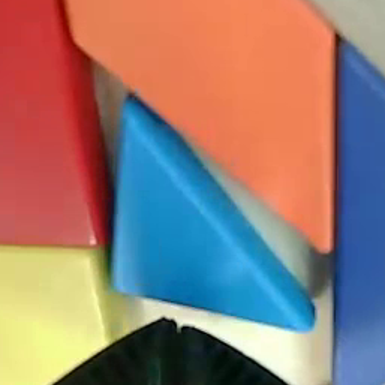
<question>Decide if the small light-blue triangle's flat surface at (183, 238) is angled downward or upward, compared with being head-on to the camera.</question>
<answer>down</answer>
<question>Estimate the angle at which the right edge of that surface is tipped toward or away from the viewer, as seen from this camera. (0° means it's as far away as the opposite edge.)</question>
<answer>toward by 16 degrees</answer>
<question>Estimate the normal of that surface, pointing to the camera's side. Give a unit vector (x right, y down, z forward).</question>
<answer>x=-0.22, y=0.49, z=-0.85</answer>
